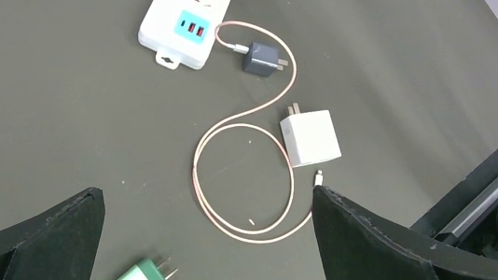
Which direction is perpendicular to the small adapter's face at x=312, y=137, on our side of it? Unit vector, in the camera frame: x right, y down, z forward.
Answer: x=0.34, y=-0.26, z=-0.91
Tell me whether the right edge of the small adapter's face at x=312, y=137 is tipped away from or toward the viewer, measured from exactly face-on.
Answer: Away
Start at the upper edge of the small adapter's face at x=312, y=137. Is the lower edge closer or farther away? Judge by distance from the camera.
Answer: Closer
